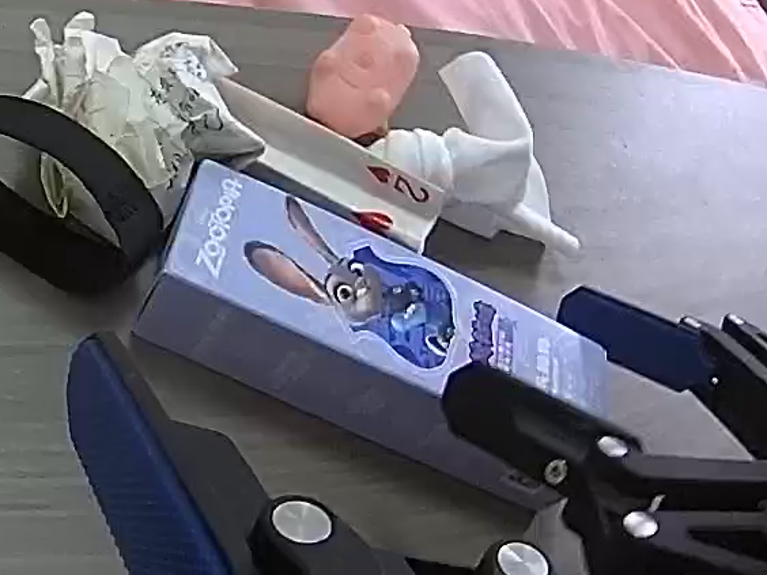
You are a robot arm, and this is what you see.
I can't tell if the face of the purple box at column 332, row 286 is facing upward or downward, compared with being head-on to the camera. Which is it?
Upward
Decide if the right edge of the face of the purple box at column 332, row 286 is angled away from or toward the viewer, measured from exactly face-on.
Away from the viewer
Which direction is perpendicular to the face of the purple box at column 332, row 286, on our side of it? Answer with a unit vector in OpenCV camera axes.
x=0.48, y=-0.51, z=-0.71
